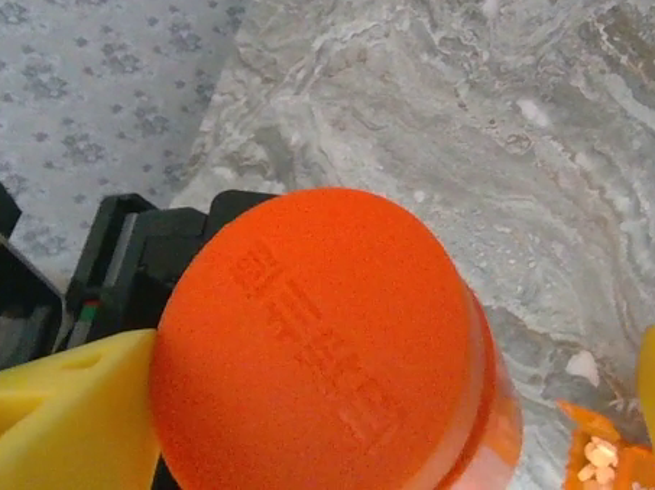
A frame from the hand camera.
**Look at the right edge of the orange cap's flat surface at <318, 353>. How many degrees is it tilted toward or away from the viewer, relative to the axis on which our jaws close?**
Toward by 12 deg.

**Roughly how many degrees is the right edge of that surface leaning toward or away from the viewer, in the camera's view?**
Toward by 20 deg.

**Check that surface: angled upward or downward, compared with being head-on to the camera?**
Up.

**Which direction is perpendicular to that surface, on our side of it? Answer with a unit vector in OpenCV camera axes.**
(-0.33, -0.37, -0.87)

